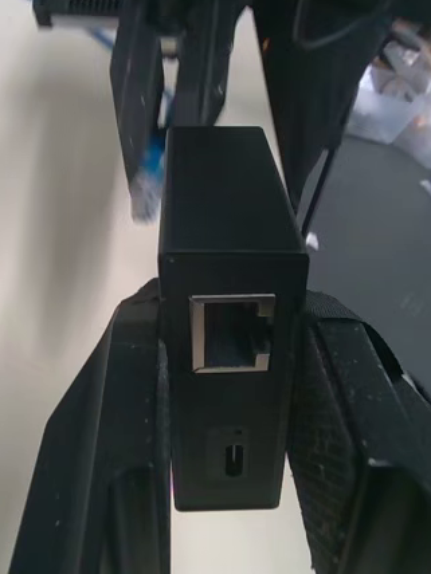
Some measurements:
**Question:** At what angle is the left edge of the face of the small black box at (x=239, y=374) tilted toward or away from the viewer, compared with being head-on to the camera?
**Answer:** toward by 4°

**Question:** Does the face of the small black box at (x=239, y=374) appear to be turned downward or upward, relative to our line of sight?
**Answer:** down

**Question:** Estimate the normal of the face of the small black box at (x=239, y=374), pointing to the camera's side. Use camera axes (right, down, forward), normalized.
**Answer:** x=0.02, y=0.42, z=-0.91

